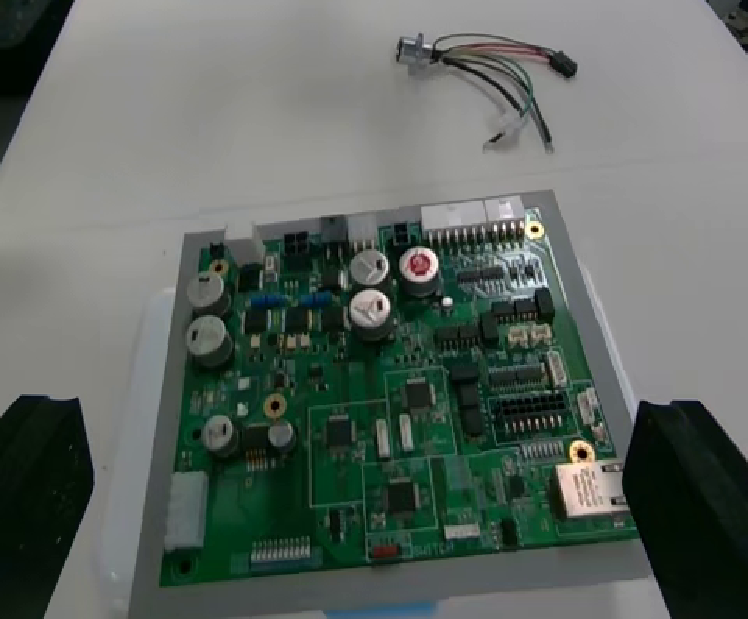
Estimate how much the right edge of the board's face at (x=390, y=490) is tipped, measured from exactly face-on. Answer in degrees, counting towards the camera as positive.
5
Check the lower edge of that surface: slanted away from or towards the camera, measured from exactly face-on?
Towards
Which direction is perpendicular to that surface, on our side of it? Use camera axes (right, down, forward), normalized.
(-0.10, -0.42, -0.90)
